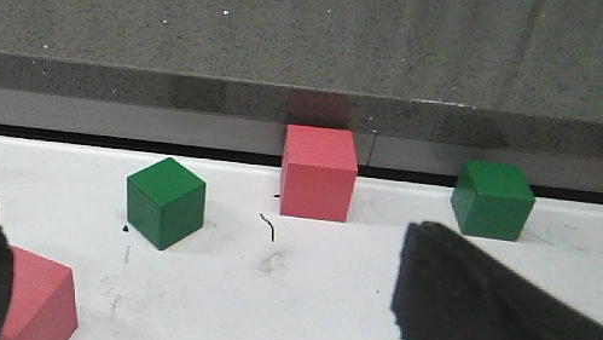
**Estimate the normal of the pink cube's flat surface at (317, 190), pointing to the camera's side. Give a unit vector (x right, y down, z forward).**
x=-0.01, y=0.63, z=-0.78

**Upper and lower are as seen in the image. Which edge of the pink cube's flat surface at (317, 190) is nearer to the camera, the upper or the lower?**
upper

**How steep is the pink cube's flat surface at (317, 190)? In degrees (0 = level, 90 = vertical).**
89 degrees

